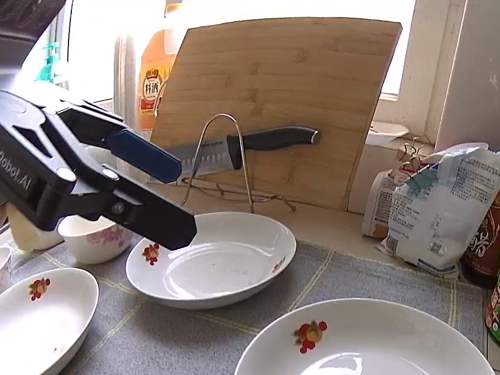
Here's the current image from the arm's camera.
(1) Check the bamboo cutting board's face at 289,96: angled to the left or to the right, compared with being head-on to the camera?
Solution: To the left
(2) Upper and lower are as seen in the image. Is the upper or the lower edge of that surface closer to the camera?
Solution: The lower edge
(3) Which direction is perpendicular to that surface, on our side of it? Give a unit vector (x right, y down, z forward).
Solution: [-0.56, -0.09, -0.83]
